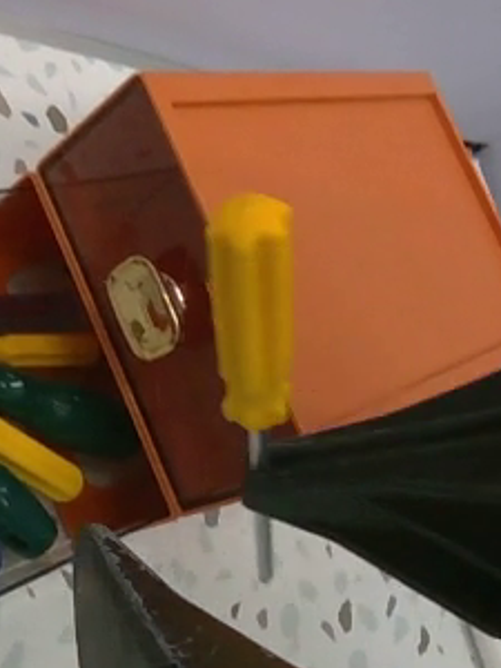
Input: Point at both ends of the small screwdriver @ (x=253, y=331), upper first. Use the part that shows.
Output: (x=243, y=194) and (x=262, y=466)
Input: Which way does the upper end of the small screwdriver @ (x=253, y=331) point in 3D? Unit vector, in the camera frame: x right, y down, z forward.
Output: x=-0.05, y=-0.66, z=-0.75
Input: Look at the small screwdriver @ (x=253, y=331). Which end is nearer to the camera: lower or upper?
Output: The upper end
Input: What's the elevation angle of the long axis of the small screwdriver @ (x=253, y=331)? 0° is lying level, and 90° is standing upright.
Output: 40 degrees
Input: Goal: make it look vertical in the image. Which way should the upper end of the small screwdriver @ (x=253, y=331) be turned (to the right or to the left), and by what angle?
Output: Turn it 4 degrees to the right
